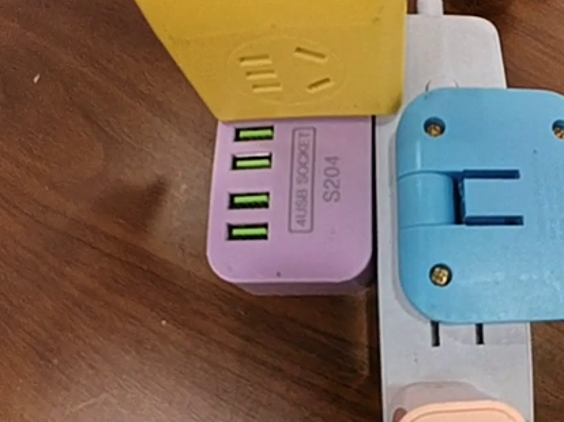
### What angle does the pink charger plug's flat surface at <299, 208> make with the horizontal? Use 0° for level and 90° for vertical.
1°

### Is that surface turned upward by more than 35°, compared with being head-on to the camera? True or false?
False

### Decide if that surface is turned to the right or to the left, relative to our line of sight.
Left

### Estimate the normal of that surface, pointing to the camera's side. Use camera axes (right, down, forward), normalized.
(-0.21, -0.26, -0.94)

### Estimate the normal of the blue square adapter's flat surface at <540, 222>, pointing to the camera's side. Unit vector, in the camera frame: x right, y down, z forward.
(-0.26, -0.25, -0.93)

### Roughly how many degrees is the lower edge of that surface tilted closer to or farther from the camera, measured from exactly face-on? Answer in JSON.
{"direction": "closer", "degrees": 13}

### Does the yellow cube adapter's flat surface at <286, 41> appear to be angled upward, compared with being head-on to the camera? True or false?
False

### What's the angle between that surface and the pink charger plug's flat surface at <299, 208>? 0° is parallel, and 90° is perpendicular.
87°

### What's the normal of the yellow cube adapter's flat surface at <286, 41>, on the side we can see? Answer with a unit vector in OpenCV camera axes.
(-0.05, 0.95, -0.30)

